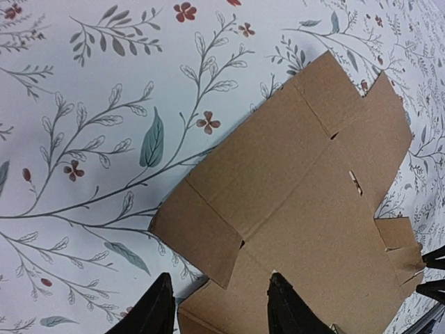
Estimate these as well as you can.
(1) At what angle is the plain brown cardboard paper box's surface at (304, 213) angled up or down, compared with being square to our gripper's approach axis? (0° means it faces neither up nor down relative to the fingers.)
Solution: up by 23 degrees
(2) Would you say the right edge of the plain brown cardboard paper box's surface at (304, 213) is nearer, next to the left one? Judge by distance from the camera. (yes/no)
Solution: no
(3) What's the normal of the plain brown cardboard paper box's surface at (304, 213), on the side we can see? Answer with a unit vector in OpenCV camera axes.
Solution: x=0.33, y=0.04, z=-0.94
